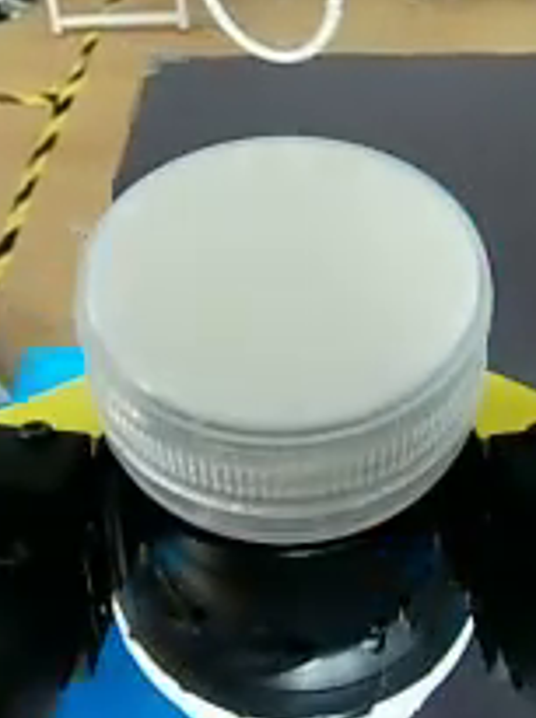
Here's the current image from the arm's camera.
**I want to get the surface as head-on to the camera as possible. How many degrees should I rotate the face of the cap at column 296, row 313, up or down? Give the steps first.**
Normal (right, down, forward): [-0.05, -0.50, -0.87]
Result: Turn it down by 33°.

